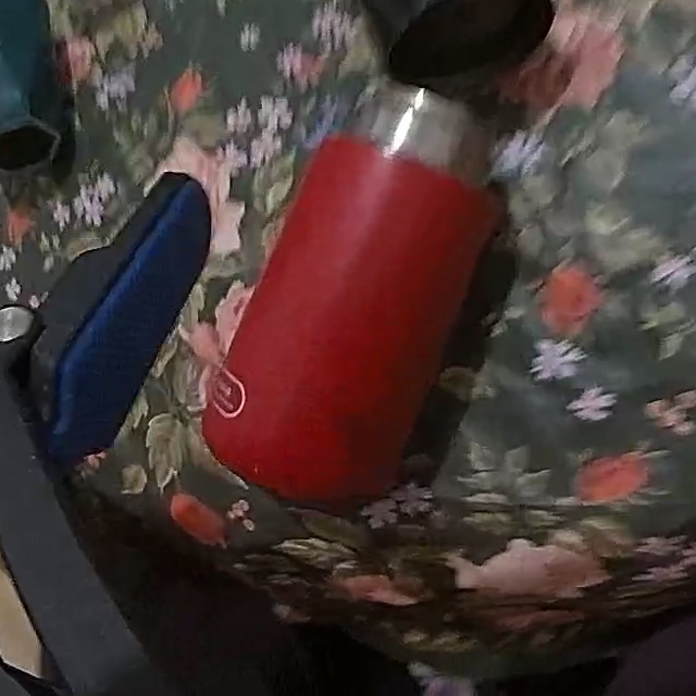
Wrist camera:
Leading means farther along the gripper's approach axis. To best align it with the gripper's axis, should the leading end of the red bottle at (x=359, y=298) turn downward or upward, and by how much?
Turn it 47° down
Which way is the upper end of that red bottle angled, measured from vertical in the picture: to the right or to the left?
Right
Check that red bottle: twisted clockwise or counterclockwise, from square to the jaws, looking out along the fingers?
CW
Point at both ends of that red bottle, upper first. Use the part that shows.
(x=438, y=95) and (x=281, y=497)
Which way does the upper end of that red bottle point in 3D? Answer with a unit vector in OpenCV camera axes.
x=0.36, y=-0.93, z=-0.08
